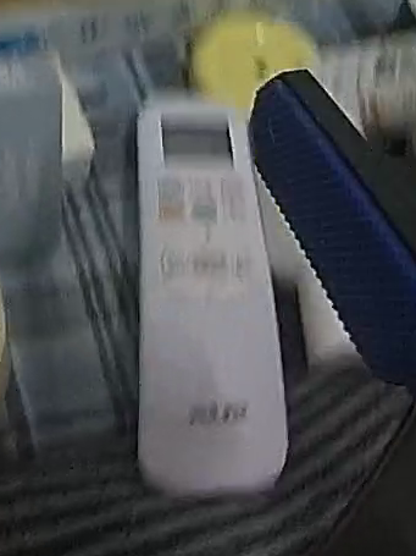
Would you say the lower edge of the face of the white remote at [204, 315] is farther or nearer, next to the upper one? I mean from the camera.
Nearer
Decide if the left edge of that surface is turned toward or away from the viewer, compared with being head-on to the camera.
Toward the viewer
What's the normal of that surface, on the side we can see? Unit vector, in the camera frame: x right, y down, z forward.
(0.25, -0.49, -0.83)
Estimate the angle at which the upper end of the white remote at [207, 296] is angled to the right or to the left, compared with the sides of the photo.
To the left by 4 deg
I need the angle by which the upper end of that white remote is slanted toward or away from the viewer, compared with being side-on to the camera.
Away from the viewer by 30 deg
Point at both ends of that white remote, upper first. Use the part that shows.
[187, 94] and [213, 495]
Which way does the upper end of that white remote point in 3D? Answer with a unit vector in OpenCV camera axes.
(-0.10, -0.87, 0.48)
